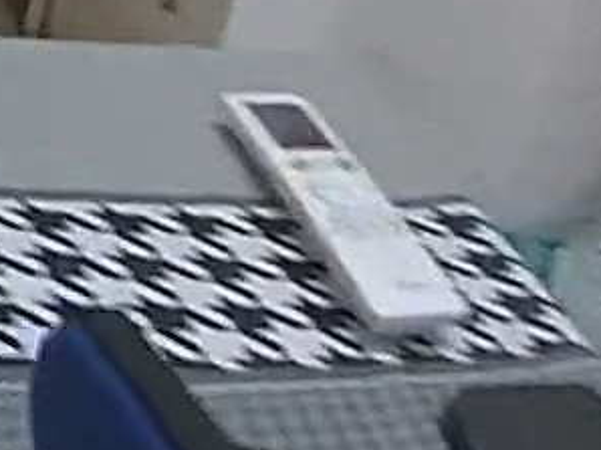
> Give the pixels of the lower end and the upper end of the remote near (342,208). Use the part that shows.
(436,339) and (241,81)
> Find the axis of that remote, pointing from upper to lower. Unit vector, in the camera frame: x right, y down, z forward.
(0.41, 0.54, -0.73)
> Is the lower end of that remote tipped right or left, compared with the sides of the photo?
right
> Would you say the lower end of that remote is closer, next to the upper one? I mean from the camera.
yes
